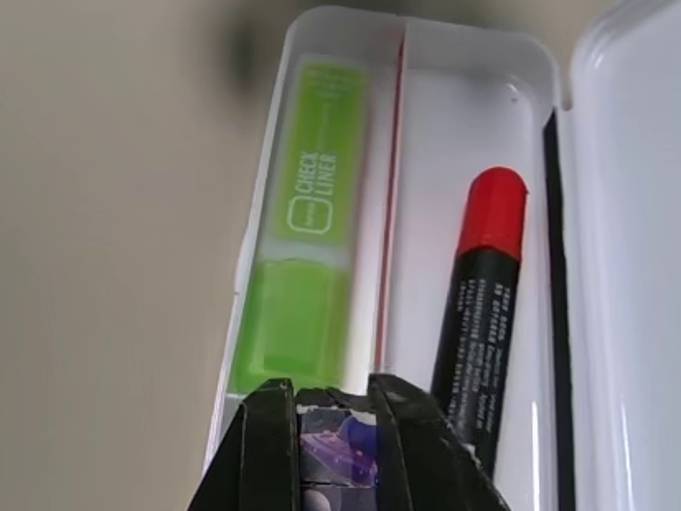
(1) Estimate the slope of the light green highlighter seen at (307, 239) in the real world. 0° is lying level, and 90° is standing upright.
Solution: 0°
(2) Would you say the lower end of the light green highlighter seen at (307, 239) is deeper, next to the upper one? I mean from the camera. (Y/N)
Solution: N
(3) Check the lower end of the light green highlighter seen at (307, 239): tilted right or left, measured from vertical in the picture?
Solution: Left
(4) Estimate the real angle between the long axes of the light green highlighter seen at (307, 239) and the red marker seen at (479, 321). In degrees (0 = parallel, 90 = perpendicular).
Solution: 4°
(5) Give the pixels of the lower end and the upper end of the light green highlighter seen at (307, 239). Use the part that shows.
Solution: (278, 400) and (339, 64)
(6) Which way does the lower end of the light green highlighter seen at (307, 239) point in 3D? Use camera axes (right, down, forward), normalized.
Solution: [-0.13, 0.84, -0.53]
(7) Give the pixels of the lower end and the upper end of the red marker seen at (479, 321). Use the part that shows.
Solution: (459, 469) and (499, 168)
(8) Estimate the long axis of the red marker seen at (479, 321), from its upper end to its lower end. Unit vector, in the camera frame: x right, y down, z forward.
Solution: [-0.19, 0.82, -0.55]
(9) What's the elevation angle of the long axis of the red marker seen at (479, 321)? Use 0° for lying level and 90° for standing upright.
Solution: 1°
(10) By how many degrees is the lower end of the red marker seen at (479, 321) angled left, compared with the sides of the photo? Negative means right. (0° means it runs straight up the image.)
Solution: 7
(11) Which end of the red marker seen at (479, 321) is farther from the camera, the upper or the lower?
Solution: Upper
